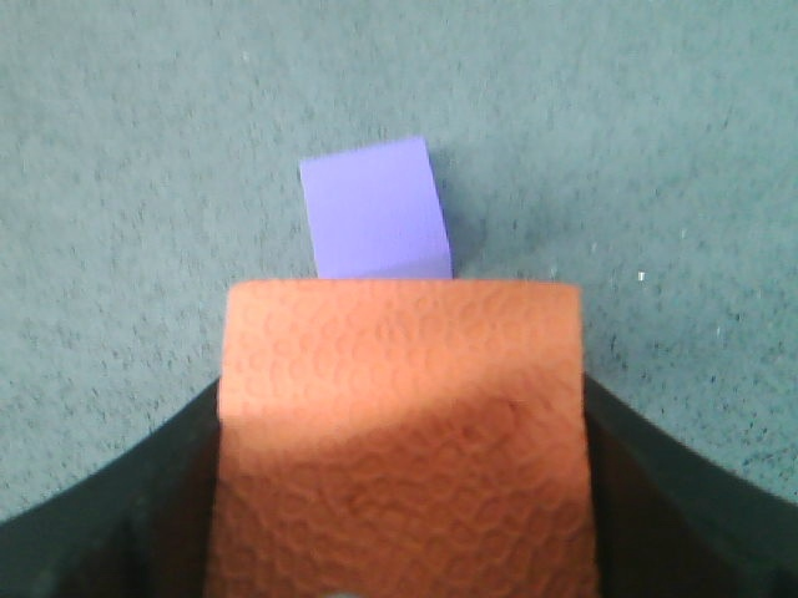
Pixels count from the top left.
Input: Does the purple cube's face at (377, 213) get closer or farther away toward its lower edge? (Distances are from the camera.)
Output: closer
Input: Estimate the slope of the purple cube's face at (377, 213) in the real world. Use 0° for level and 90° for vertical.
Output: 1 deg
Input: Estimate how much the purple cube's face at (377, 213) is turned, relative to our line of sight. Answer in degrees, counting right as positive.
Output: -9
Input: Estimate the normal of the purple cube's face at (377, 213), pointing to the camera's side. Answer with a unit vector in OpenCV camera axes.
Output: x=-0.11, y=-0.24, z=-0.96
